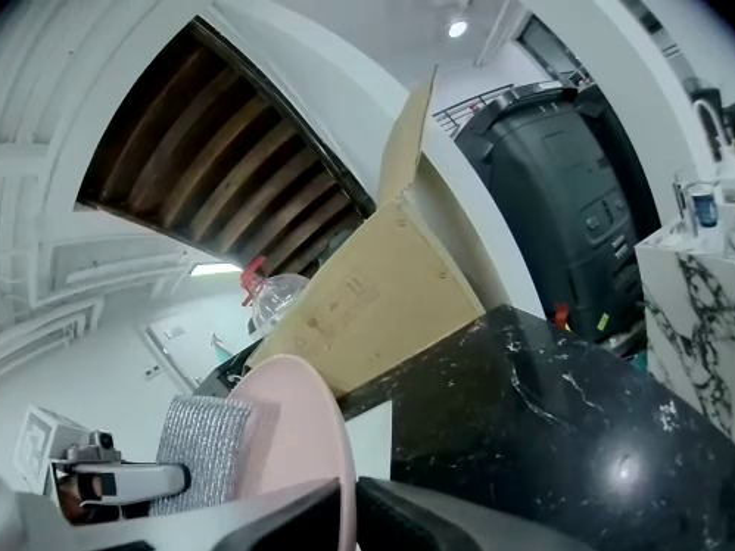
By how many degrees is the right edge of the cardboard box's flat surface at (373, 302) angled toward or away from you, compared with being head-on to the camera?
1 degree toward

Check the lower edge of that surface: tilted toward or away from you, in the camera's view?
away

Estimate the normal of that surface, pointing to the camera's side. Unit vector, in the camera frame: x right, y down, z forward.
(-0.03, 0.18, -0.98)

